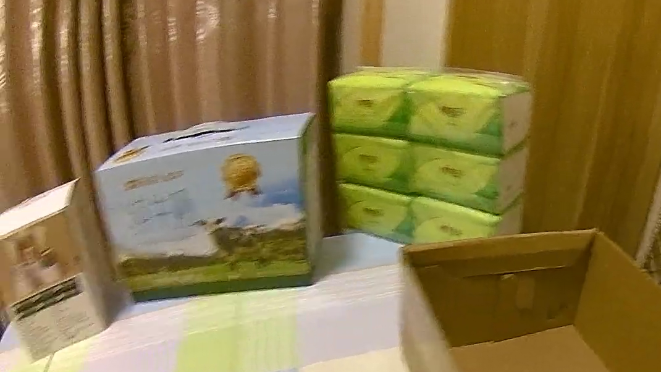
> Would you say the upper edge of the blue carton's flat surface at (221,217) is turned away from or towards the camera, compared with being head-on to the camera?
towards the camera
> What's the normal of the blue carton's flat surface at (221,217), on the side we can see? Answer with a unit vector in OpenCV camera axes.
(-0.06, 0.33, -0.94)
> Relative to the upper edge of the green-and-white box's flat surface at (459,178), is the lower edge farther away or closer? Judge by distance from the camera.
farther away
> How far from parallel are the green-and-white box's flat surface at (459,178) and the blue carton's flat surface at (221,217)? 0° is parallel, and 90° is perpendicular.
38°
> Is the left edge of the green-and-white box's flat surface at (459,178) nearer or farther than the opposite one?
farther
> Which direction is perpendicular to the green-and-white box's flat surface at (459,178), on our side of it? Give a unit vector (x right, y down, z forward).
(-0.65, 0.37, -0.67)
